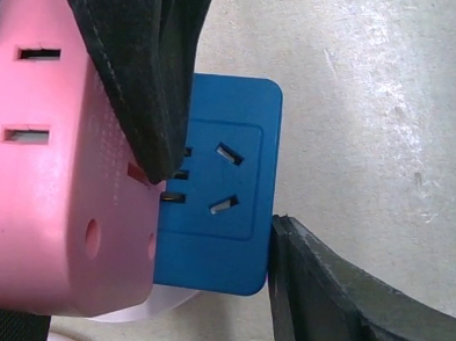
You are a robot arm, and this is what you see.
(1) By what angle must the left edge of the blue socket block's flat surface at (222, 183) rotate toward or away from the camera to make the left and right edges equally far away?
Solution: turn it toward the camera by 1°
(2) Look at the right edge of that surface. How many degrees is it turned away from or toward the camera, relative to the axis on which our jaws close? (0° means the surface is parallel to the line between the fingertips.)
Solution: toward by 4°
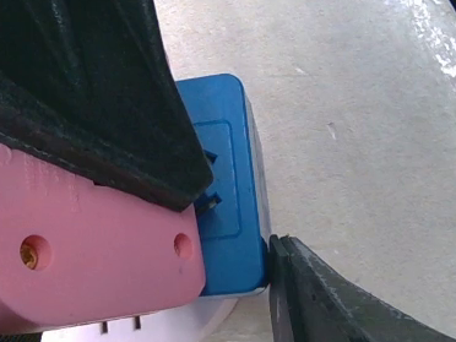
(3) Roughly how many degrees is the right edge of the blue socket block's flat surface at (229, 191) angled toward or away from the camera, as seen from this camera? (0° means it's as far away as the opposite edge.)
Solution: toward by 4°
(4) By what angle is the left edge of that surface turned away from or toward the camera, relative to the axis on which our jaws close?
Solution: away by 9°
